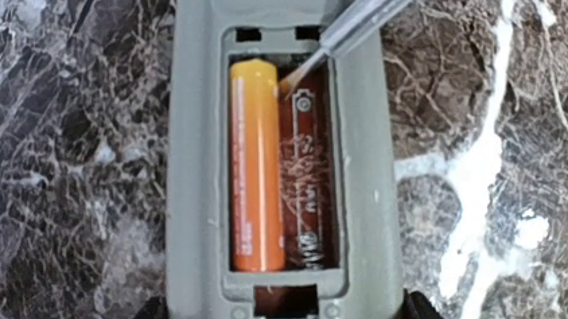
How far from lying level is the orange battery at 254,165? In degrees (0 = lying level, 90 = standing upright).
3°
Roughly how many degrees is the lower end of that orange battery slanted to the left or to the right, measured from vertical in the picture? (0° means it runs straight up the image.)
2° right
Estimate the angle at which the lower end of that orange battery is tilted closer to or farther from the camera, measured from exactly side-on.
7° closer
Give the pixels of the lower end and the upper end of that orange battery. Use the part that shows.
259,271 and 251,59
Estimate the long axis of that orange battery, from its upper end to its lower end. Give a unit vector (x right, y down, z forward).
(0.05, 0.99, -0.12)
